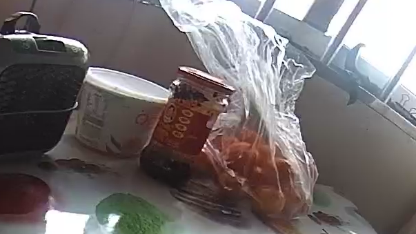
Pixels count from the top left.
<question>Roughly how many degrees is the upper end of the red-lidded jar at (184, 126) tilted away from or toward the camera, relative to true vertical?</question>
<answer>Away by 1 degree</answer>
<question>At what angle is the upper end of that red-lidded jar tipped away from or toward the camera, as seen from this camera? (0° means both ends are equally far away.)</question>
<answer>Toward by 14 degrees</answer>
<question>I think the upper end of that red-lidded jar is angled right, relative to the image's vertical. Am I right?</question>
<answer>Yep</answer>
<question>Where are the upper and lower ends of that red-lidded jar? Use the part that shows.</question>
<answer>(208, 73) and (161, 181)</answer>
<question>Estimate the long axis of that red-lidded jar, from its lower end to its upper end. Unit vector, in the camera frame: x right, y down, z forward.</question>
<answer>[0.39, -0.90, -0.19]</answer>
